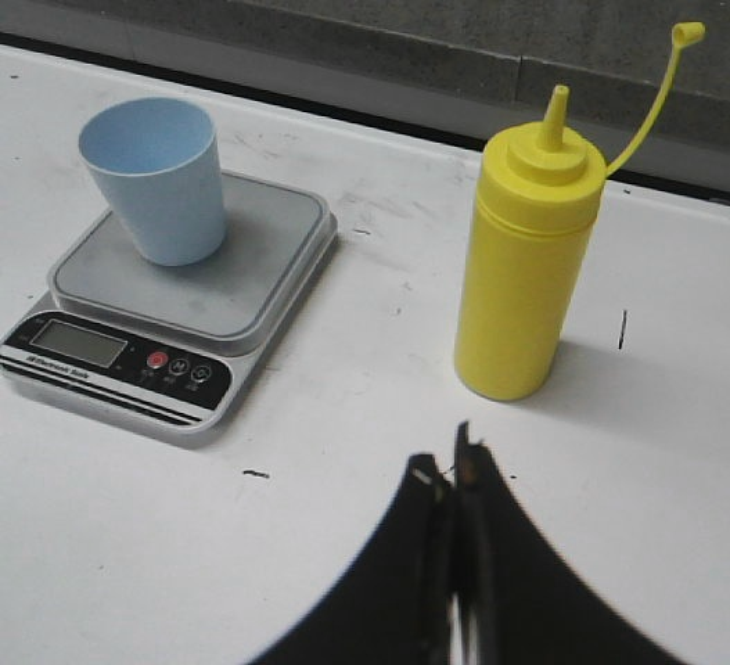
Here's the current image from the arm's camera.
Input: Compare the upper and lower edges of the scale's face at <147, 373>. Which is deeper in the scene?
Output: The upper edge.
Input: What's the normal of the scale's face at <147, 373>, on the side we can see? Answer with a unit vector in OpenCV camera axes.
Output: [-0.06, -0.55, -0.83]
